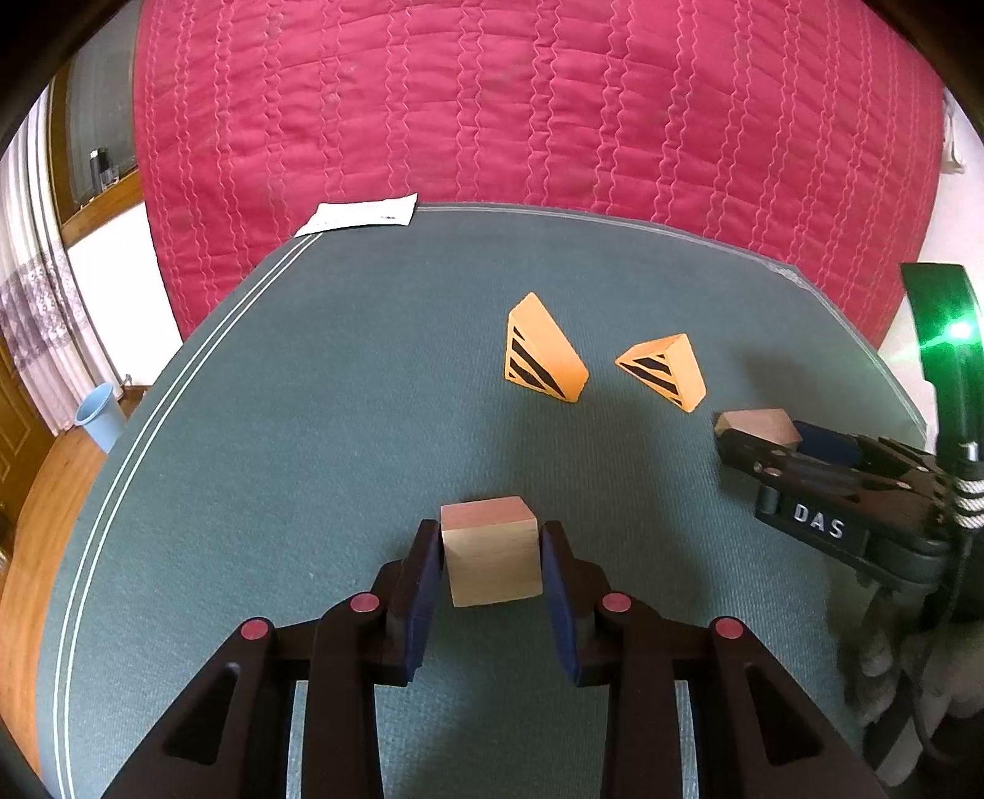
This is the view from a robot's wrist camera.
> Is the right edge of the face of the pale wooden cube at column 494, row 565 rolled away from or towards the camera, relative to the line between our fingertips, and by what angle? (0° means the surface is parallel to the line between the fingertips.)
Away by 3 degrees.
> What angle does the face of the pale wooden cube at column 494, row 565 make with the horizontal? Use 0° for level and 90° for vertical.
49 degrees.
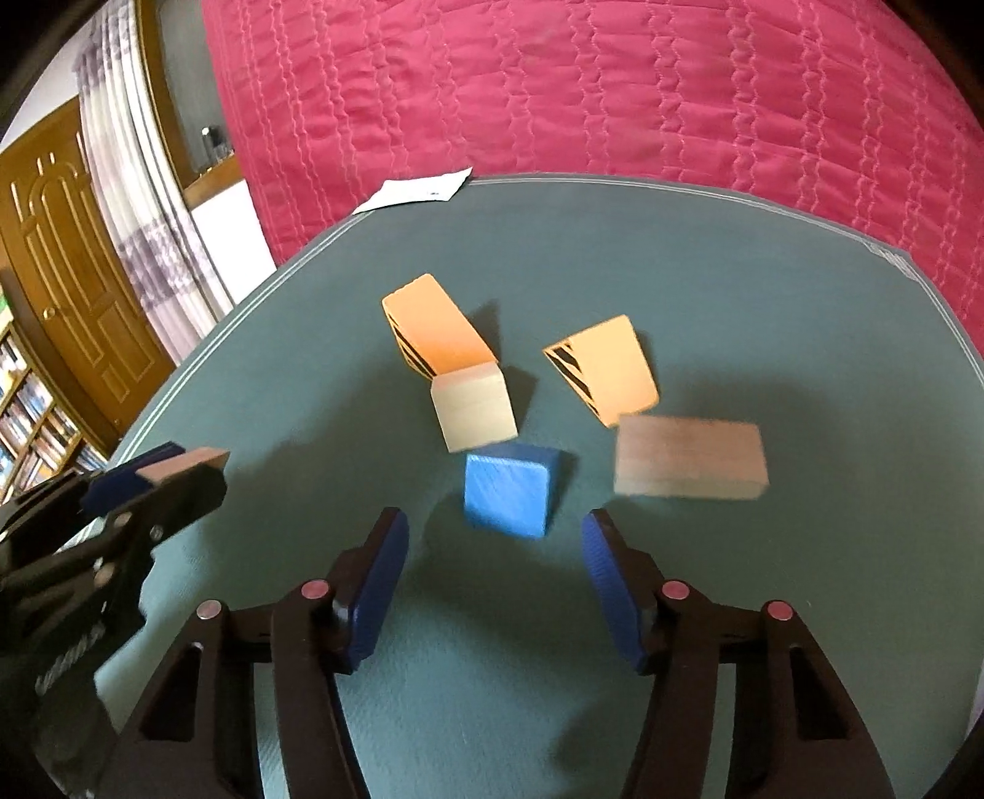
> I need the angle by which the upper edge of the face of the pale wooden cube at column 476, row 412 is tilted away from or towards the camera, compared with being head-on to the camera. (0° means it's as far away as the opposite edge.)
Towards by 15 degrees.
